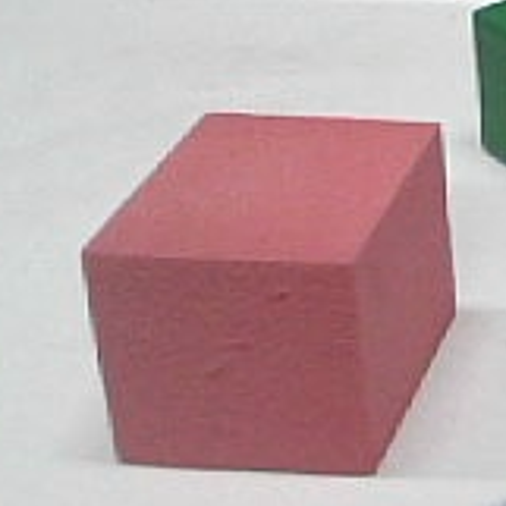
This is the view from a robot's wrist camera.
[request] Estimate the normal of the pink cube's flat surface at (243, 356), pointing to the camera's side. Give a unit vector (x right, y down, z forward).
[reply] x=-0.35, y=0.56, z=-0.75
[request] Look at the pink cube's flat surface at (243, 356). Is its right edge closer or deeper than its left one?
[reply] closer
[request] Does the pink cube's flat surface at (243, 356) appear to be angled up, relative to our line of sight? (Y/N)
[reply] N
